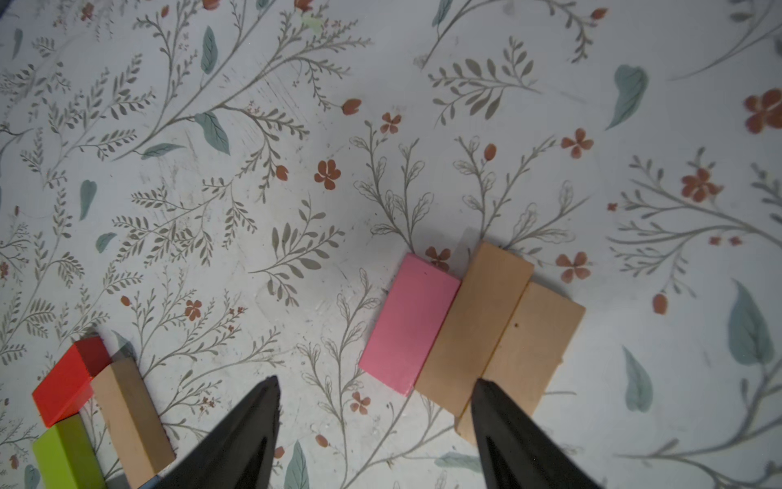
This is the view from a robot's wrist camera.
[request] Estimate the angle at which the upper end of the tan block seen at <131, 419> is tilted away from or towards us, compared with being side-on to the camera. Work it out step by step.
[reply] Ends: upper <110, 364>; lower <154, 475>
Axis, lower to upper (right, down, forward): [-0.56, -0.82, 0.14]
Result: away by 7 deg
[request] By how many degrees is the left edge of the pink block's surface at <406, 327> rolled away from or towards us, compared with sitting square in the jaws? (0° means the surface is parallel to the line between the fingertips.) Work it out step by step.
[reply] Normal (right, down, forward): [-0.21, 0.00, -0.98]
Line between the fingertips: [1.00, 0.01, 0.03]
Result: away by 14 deg
